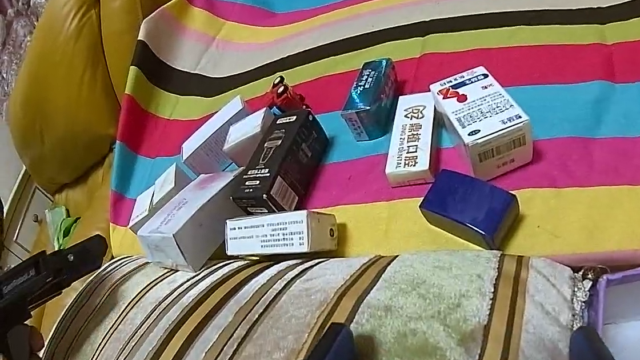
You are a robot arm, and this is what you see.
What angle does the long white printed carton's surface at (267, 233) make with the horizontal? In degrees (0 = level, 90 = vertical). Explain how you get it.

Normal (right, down, forward): x=-0.53, y=-0.18, z=-0.83
Up: x=-0.48, y=-0.60, z=-0.64
Result: 27°

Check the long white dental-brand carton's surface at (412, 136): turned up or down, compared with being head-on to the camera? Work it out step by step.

Normal (right, down, forward): x=-0.46, y=-0.60, z=-0.66
Result: up

